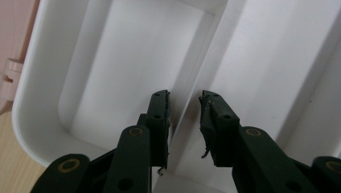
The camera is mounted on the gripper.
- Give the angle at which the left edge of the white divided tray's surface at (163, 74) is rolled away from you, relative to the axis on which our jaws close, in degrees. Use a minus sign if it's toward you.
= 0
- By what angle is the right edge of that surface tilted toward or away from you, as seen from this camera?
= toward by 2°
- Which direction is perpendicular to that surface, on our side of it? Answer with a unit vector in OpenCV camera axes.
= x=0.01, y=0.15, z=-0.99
